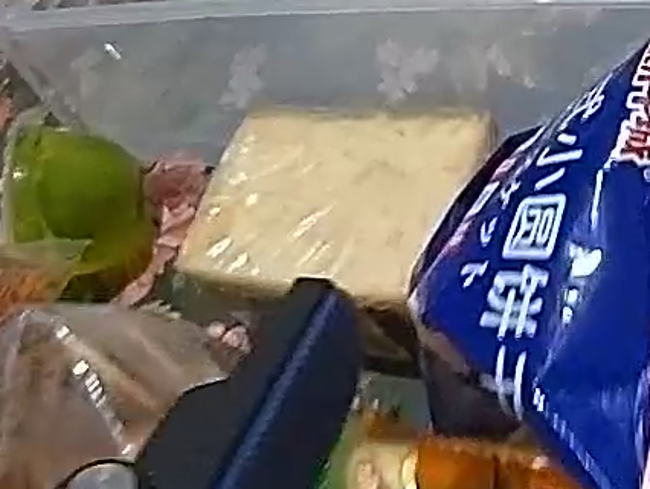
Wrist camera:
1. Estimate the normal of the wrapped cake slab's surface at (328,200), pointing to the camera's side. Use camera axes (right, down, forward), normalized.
[-0.42, -0.58, -0.70]
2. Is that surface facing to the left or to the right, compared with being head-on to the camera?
To the left.
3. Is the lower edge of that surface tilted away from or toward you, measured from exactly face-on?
Toward me.
